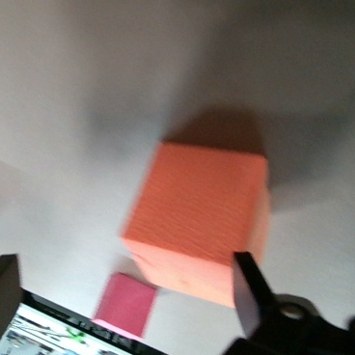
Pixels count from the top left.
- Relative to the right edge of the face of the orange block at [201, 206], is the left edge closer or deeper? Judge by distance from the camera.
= deeper
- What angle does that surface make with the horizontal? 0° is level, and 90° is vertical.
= 87 degrees
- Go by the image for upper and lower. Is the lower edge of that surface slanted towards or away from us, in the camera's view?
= towards us
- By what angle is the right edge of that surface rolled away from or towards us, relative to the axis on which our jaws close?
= towards us by 16 degrees
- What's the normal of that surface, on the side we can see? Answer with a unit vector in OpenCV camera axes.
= x=-0.22, y=-0.53, z=-0.82
